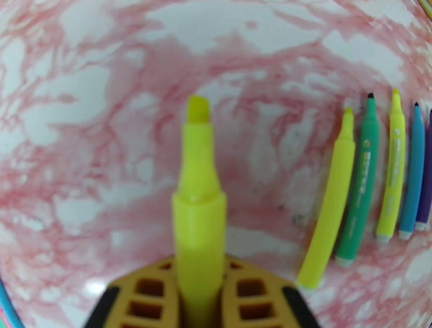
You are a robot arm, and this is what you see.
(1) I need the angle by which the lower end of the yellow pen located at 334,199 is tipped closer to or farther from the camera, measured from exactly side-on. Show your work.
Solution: Ends: lower 304,287; upper 348,108
Axis, upper to lower (right, down, forward): (-0.27, 0.96, -0.09)
Result: 4° closer to the camera.
